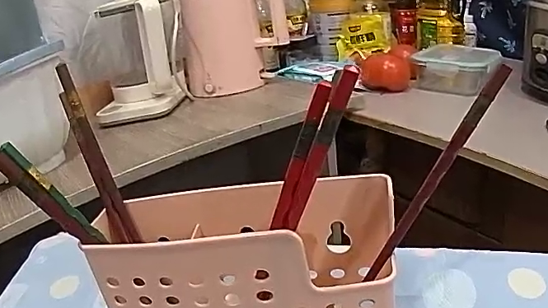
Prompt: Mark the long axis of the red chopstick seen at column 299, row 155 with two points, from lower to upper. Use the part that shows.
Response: column 273, row 230 and column 326, row 82

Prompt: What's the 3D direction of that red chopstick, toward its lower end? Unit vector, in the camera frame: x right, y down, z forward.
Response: (-0.27, 0.88, 0.39)

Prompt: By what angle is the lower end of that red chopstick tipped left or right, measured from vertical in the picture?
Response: 20 degrees left

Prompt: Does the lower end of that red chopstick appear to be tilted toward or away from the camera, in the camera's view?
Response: away

